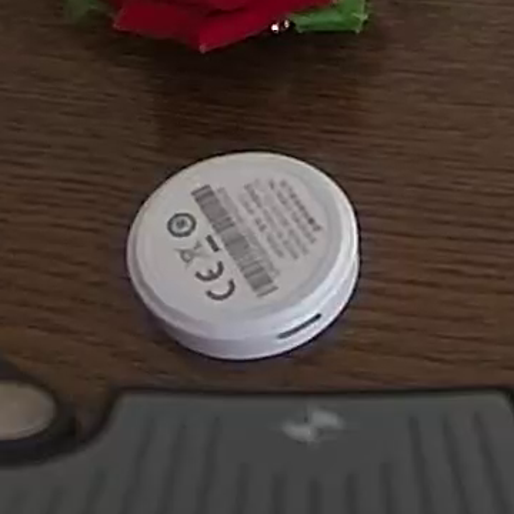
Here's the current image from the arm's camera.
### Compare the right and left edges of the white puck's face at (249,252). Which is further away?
the left edge

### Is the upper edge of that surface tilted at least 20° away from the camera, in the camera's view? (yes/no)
yes

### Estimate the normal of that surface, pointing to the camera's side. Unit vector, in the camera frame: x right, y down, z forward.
x=-0.15, y=-0.54, z=-0.83

